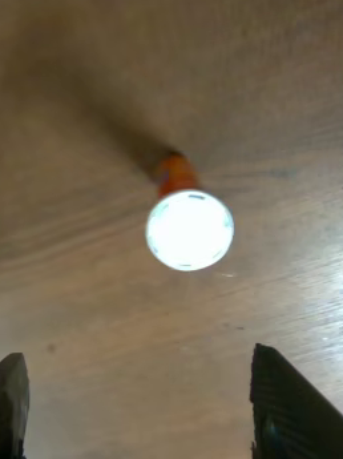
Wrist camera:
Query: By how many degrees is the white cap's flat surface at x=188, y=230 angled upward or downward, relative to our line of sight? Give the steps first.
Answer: Normal (right, down, forward): x=0.04, y=0.33, z=-0.94
Result: down by 19 degrees
